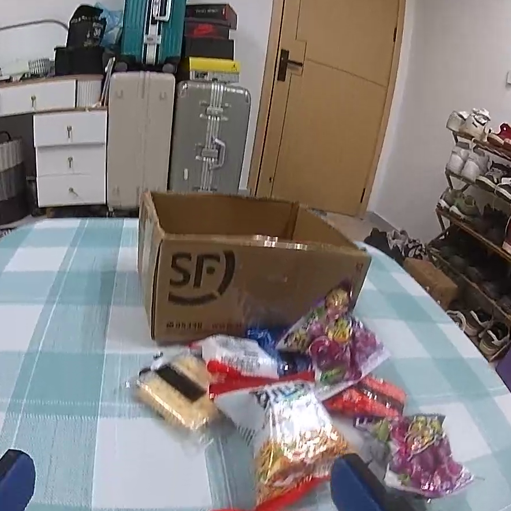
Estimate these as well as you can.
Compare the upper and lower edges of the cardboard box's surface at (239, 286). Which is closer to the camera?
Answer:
Upper
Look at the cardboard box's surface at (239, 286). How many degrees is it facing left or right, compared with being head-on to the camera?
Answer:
16 degrees right
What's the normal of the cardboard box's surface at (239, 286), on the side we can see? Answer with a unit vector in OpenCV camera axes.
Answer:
x=0.29, y=0.40, z=-0.87
